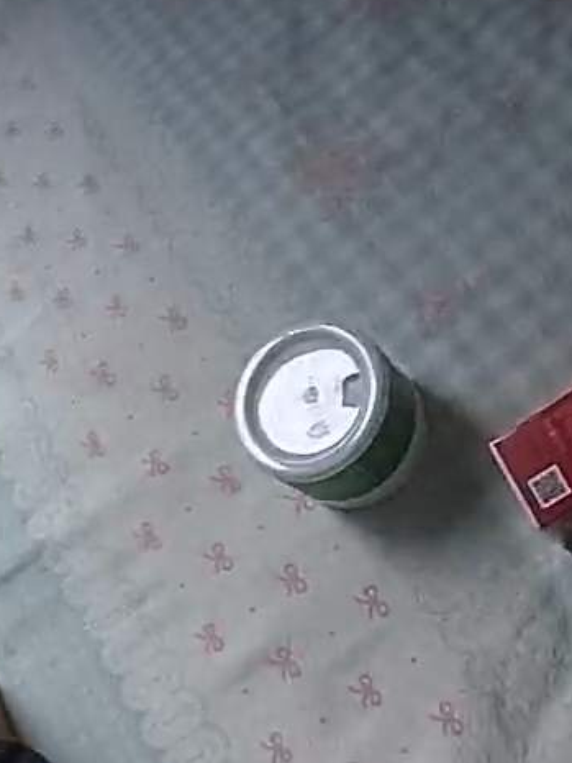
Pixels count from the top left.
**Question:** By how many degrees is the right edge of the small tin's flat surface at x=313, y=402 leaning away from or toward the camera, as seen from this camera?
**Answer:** Toward by 27 degrees.

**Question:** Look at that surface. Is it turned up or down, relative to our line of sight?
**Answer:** Up.

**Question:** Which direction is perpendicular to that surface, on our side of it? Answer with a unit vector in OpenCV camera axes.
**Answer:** x=-0.45, y=-0.32, z=-0.83

